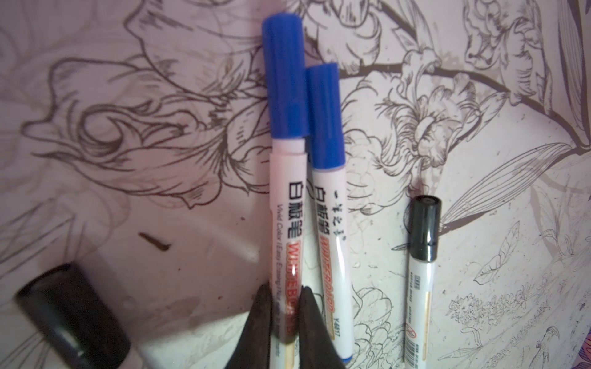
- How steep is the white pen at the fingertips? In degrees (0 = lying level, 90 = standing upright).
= 2°
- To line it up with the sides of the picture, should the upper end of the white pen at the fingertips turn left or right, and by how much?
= 0°
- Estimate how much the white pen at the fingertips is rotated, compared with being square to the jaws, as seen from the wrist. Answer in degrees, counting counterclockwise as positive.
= 1
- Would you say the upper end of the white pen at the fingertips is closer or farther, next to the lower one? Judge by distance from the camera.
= Closer
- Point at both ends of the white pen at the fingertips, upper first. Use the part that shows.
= (284, 13) and (287, 368)
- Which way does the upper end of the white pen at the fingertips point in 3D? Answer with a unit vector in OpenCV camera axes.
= x=0.00, y=-0.97, z=-0.25
